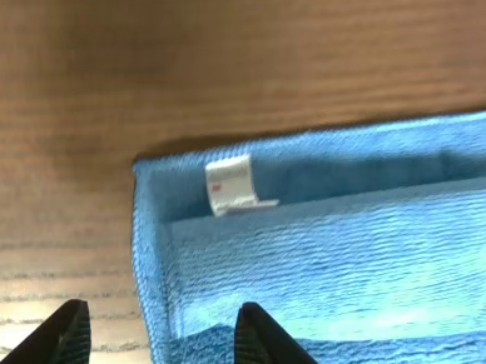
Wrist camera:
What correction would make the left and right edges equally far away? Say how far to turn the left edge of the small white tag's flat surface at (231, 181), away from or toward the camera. turn it away from the camera by 20°
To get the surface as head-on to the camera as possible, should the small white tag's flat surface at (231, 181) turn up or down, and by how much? turn it up by 6°
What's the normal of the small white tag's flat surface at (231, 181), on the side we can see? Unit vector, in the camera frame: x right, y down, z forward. [0.37, 0.09, -0.93]
